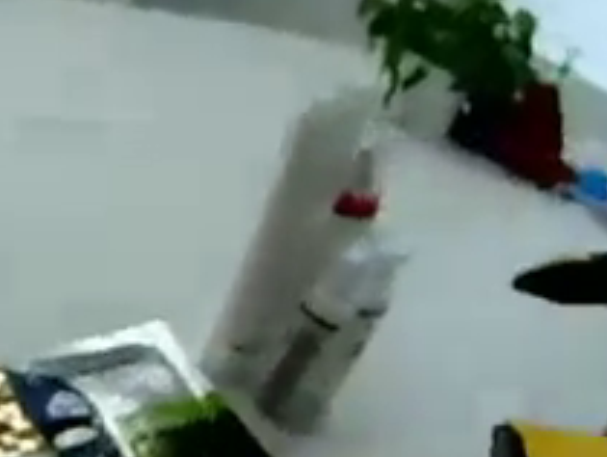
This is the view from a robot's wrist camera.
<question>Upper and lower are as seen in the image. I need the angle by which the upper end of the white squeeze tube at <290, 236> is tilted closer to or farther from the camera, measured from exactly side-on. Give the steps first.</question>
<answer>Ends: upper <349, 82>; lower <222, 387>
Axis, lower to upper (right, down, forward): [0.36, -0.86, -0.35]
Result: 23° closer to the camera</answer>
